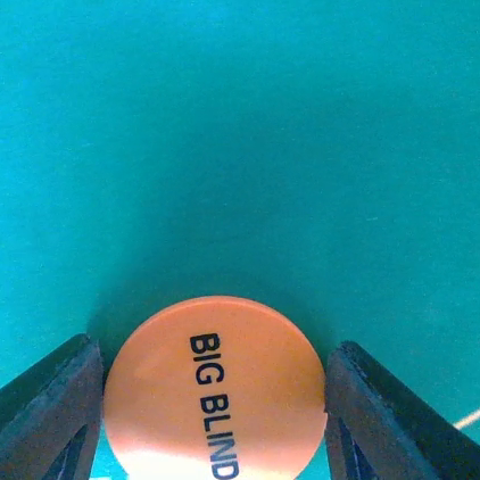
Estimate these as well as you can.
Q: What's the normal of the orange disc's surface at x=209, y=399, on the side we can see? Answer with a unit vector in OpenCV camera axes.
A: x=0.10, y=0.16, z=-0.98
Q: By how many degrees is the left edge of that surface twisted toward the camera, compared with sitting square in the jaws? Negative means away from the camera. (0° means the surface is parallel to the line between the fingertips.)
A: 3
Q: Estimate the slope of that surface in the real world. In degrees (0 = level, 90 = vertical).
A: 3 deg
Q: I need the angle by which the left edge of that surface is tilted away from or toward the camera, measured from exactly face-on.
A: toward the camera by 2 deg
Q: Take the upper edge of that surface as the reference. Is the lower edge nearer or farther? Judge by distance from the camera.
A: farther
